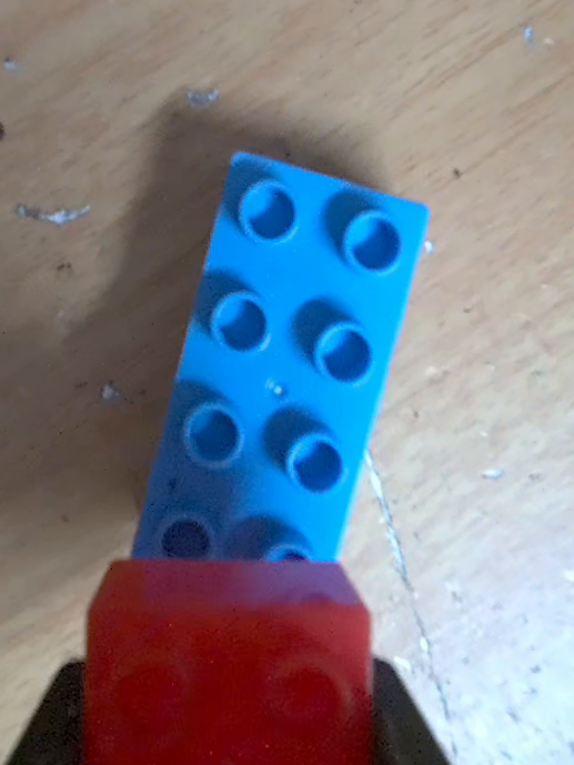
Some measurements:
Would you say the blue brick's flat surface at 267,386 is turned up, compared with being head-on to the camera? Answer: No
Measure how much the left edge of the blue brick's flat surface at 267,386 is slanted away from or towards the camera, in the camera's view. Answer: Towards the camera by 1 degree
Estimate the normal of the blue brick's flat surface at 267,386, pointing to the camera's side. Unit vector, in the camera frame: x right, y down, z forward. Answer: (0.05, 0.14, -0.99)
